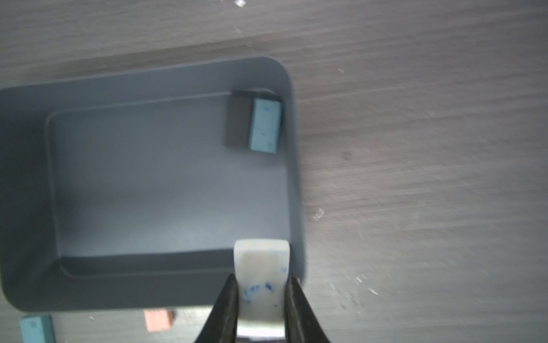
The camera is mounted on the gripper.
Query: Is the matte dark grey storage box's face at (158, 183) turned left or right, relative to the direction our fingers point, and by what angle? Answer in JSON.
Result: {"direction": "left", "degrees": 4}
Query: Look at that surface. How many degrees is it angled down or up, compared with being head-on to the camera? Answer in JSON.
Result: {"direction": "down", "degrees": 6}
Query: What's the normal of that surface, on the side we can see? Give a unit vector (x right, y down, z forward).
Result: (-0.03, 0.03, -1.00)
